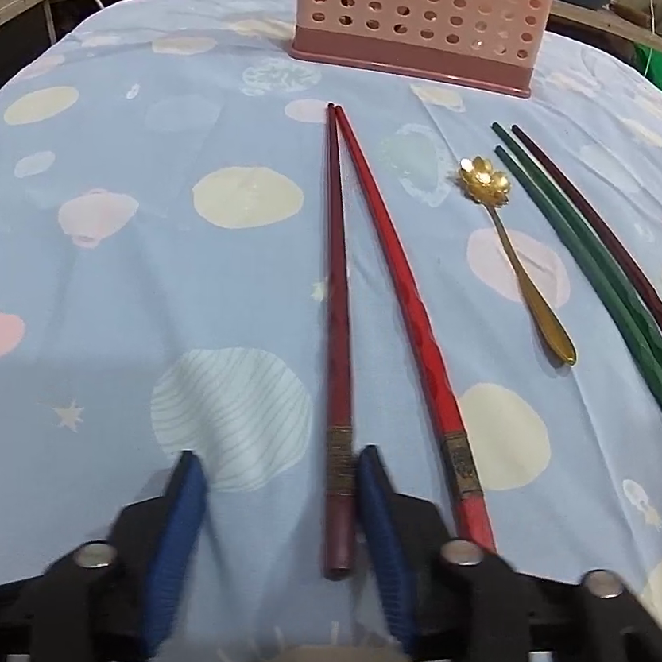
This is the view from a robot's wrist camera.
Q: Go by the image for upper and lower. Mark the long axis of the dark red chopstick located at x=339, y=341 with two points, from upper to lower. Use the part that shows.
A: x=330, y=104 and x=337, y=578
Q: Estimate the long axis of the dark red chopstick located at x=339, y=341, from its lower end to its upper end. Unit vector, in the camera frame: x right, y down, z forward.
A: x=0.00, y=-0.78, z=0.63
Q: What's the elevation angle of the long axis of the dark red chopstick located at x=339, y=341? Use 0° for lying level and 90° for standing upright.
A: 0 degrees
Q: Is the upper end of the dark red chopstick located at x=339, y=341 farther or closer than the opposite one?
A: Farther
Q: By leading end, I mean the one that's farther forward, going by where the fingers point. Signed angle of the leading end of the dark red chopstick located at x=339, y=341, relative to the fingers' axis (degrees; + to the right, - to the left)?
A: 5
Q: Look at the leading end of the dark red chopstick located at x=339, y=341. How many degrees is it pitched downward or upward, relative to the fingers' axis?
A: 36 degrees up
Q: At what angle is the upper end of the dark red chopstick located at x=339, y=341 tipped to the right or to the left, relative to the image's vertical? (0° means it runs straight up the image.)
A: 1 degree left
